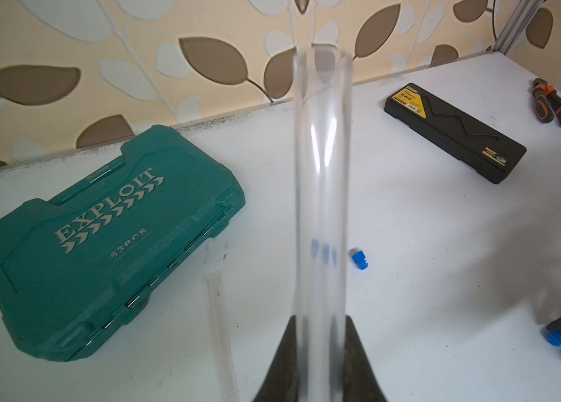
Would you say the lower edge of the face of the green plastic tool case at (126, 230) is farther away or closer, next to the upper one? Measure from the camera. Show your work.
Normal (right, down, forward): x=-0.12, y=-0.55, z=-0.83
Result: closer
